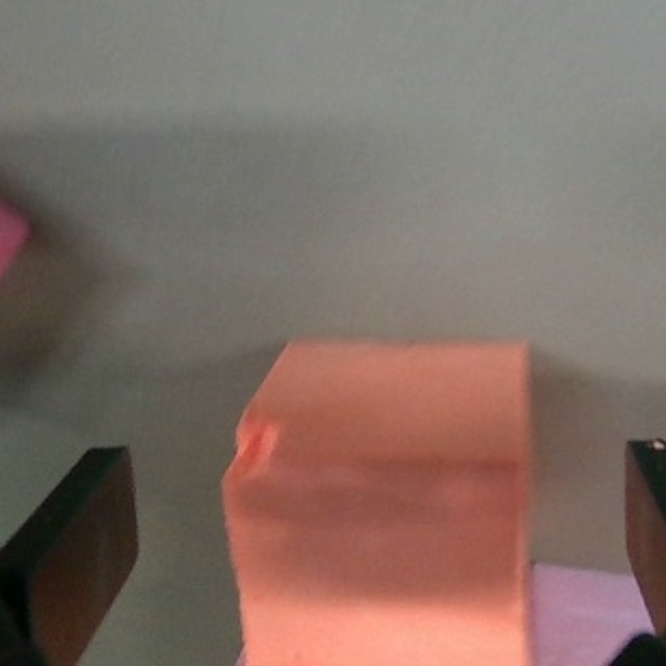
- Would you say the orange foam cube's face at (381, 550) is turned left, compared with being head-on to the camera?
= yep
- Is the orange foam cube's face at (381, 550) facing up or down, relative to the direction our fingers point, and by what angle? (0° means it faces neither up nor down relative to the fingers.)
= down by 1 deg
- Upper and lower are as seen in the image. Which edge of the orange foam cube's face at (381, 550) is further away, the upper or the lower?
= the lower edge
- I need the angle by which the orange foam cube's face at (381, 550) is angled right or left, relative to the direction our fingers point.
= left by 7 deg
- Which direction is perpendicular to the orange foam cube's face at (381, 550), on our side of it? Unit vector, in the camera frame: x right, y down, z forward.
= (-0.22, 0.34, -0.91)
